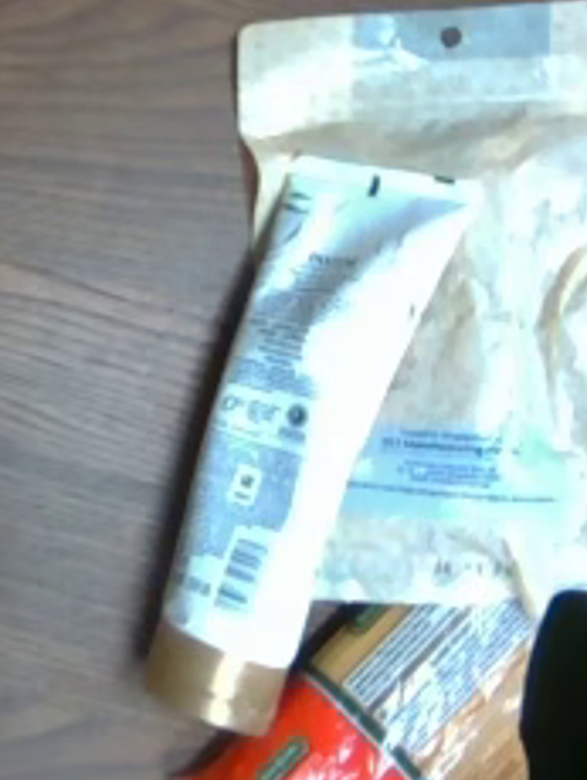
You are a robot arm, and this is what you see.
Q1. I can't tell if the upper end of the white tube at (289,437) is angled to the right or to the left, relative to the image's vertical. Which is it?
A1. Right.

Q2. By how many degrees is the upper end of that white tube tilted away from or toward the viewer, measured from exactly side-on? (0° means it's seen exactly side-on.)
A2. 7° away.

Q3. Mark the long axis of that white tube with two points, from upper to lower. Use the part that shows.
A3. (383,163) and (191,714)

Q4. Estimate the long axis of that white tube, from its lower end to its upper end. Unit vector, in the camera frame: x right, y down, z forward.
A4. x=0.33, y=-0.93, z=0.15

